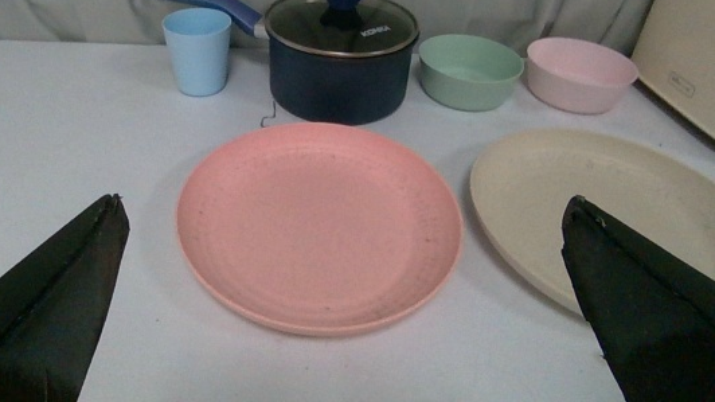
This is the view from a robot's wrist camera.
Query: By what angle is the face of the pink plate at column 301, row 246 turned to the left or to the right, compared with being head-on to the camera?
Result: 3° right.
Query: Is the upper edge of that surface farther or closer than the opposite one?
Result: Farther.
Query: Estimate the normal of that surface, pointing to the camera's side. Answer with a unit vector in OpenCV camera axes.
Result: [0.10, -0.74, -0.67]
